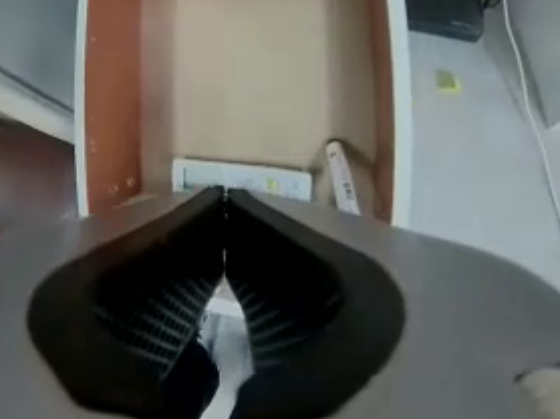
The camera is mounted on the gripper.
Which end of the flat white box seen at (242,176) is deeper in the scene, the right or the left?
The left end
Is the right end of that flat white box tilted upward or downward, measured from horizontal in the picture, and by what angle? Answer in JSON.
{"direction": "down", "degrees": 6}
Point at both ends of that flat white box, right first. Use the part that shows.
(313,182) and (171,168)
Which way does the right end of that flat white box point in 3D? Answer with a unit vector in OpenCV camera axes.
[0.98, 0.10, -0.15]
